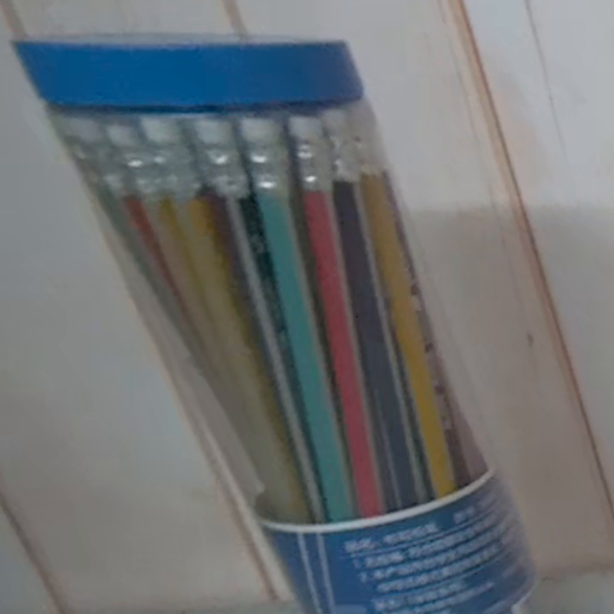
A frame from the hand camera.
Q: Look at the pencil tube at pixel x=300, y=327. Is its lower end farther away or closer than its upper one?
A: Farther away
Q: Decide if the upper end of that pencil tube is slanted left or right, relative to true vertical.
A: Right
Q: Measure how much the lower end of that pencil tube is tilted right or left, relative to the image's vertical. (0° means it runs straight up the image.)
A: 13° right
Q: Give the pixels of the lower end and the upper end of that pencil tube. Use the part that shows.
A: x=344, y=520 and x=252, y=116
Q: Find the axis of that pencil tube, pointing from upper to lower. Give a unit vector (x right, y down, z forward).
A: x=0.10, y=0.95, z=0.30
